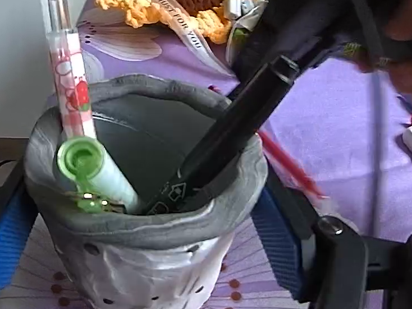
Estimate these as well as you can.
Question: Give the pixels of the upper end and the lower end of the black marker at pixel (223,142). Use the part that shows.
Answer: (291,59) and (151,220)

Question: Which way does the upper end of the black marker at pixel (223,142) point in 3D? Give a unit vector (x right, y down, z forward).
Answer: [0.55, -0.64, -0.53]

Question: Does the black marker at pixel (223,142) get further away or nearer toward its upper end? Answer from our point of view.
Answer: Nearer

